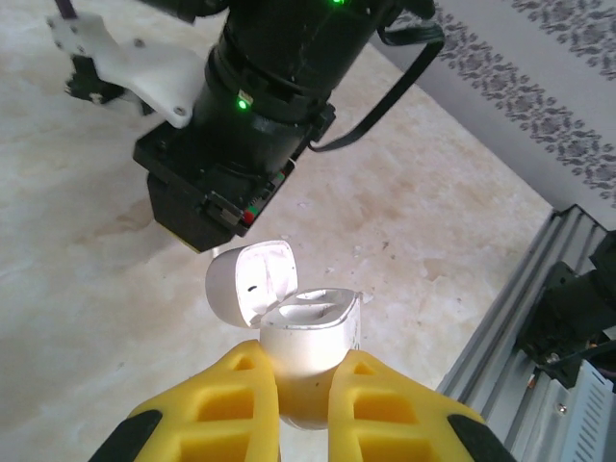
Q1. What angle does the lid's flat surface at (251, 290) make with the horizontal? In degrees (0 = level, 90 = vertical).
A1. 45 degrees

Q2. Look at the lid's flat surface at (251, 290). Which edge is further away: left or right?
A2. The right edge

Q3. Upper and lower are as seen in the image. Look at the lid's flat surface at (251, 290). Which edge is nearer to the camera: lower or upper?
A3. The lower edge

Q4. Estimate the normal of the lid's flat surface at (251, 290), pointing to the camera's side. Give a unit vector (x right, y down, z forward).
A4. x=0.93, y=-0.19, z=-0.32

